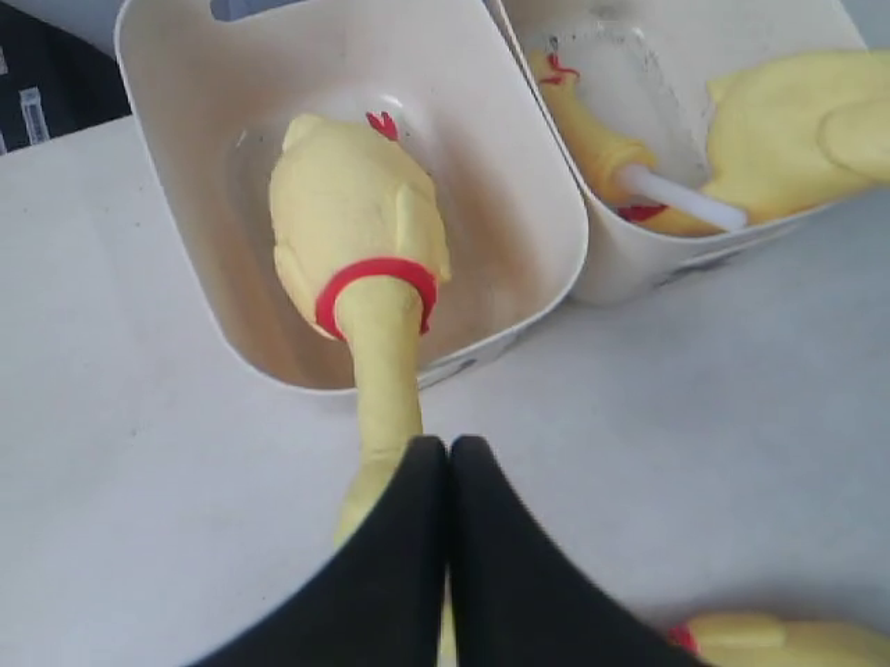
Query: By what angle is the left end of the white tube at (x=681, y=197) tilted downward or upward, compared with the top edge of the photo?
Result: Upward by 23 degrees.
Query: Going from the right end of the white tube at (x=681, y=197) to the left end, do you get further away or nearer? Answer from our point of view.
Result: Further away.
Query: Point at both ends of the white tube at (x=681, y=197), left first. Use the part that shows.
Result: (x=620, y=171) and (x=745, y=225)
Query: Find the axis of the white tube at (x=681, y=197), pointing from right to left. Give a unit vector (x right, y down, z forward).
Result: (-0.25, -0.42, 0.87)
